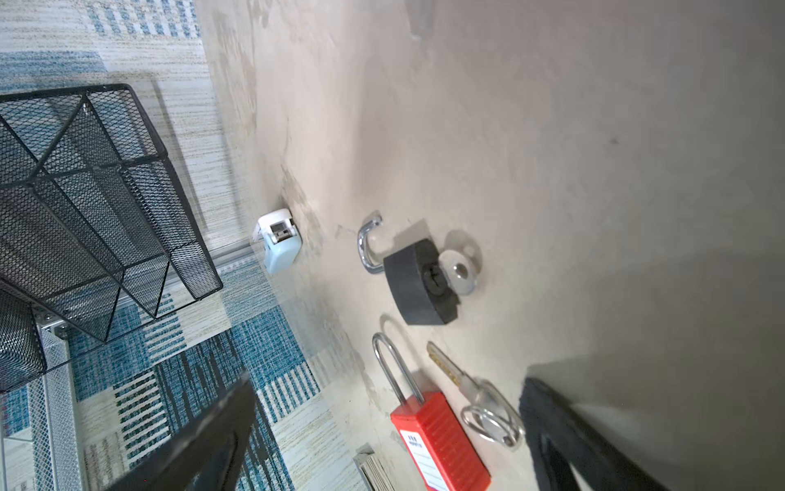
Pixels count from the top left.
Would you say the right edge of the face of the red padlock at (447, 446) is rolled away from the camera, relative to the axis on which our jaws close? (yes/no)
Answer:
yes
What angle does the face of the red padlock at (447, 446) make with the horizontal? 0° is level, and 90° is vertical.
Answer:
87 deg
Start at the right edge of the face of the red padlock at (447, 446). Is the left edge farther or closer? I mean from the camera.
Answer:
closer
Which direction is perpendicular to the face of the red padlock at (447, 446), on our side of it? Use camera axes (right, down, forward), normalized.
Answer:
(0.29, -0.44, -0.85)
